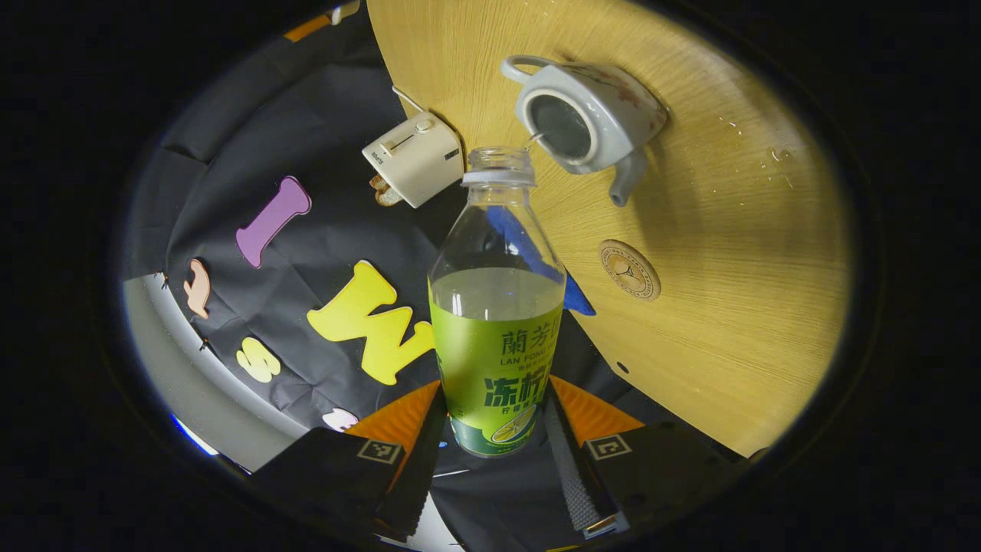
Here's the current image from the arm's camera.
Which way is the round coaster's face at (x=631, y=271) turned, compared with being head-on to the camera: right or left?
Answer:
Left.
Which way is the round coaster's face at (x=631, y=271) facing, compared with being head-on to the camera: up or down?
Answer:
Down.
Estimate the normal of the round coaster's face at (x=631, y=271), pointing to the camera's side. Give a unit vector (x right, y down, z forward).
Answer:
(-0.77, 0.63, -0.08)
